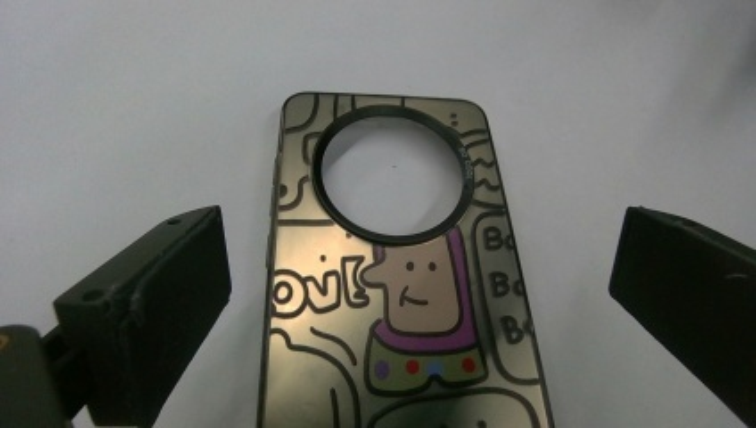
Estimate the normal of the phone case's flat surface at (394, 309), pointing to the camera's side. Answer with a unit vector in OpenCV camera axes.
x=0.11, y=-0.45, z=-0.89
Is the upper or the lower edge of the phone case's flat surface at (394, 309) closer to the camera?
Lower.
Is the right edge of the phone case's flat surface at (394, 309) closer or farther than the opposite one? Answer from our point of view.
Farther.
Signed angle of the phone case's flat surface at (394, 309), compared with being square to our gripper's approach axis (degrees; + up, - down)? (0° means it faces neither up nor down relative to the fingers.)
44
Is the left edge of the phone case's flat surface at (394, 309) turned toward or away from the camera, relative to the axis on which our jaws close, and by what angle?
Toward by 6°.
